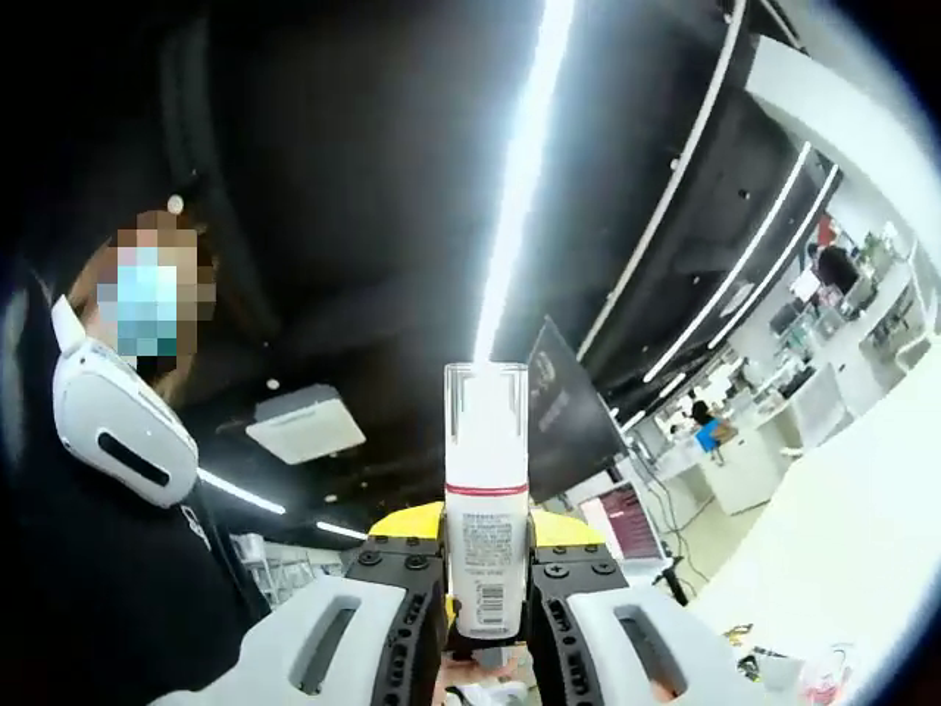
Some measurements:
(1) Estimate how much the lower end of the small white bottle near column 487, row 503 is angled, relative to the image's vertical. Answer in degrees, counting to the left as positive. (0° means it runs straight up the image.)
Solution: 0
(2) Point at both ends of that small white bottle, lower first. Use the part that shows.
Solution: column 488, row 639 and column 487, row 363
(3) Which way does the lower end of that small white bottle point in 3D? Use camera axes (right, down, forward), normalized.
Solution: x=0.00, y=0.99, z=-0.13
